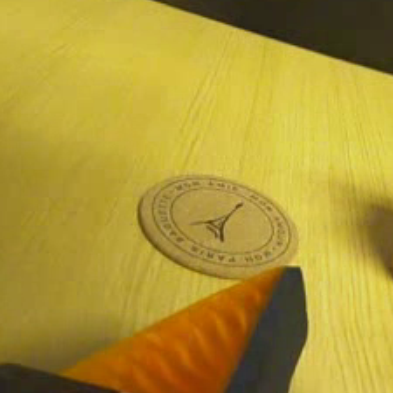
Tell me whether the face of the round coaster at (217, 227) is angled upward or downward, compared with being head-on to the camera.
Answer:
upward
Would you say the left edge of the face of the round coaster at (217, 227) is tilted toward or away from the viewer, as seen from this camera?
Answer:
toward the viewer
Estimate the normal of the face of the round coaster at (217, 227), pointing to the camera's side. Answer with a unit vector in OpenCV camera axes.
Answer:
x=0.23, y=-0.71, z=-0.67
